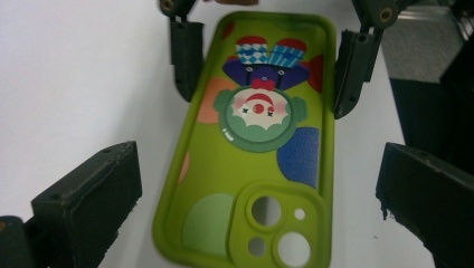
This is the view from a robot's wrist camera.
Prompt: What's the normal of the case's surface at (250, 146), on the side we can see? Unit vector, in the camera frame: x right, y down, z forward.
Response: (-0.09, -0.43, -0.90)

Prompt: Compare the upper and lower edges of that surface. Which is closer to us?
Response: lower

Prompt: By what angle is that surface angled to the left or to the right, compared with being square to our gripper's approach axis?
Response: left by 7 degrees

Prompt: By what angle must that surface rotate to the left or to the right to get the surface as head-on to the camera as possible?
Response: turn it right by 2 degrees

